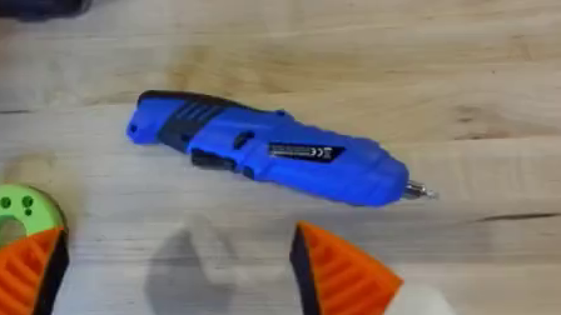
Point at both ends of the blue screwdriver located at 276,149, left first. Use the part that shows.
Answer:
132,107 and 437,196
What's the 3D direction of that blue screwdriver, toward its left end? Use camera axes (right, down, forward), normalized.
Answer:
[-0.95, -0.30, 0.06]
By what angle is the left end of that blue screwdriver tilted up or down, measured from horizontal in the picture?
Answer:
16° up
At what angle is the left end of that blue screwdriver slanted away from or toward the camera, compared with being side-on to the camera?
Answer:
5° away
